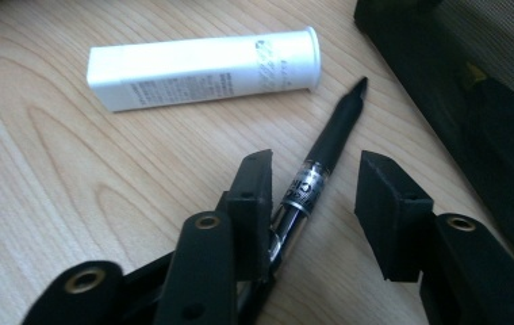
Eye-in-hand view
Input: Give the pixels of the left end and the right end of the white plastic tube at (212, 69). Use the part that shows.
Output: (87, 81) and (320, 59)
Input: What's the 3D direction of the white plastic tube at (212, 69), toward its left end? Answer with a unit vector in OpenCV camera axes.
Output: (-0.99, 0.13, 0.00)
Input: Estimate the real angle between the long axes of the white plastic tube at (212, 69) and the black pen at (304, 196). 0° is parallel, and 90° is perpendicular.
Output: 55 deg
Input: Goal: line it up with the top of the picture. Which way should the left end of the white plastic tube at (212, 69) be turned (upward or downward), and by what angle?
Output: turn it upward by 6 deg
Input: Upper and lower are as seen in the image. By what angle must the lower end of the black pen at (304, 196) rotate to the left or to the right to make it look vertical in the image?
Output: turn it to the right by 26 deg
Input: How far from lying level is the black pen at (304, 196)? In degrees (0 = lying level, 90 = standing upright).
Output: 4 deg
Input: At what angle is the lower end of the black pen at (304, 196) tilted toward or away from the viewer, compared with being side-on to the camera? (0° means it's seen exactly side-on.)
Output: toward the viewer by 22 deg
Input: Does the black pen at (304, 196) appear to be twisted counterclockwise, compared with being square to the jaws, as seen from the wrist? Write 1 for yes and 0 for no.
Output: 0
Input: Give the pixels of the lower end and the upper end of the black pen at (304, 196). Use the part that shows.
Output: (241, 323) and (362, 76)
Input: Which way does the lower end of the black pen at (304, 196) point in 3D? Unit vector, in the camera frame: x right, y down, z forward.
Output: (-0.48, 0.81, -0.34)
